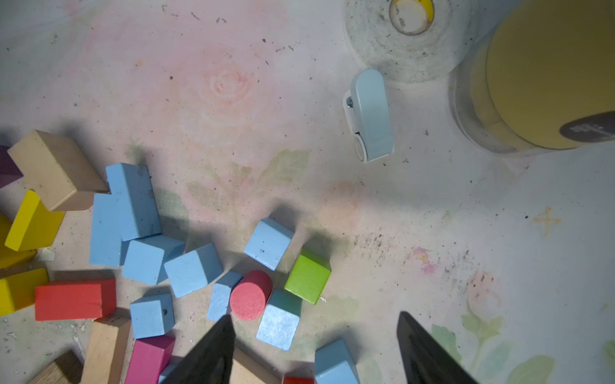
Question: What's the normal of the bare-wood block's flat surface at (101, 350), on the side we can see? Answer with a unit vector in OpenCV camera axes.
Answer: [0.00, -0.05, -1.00]

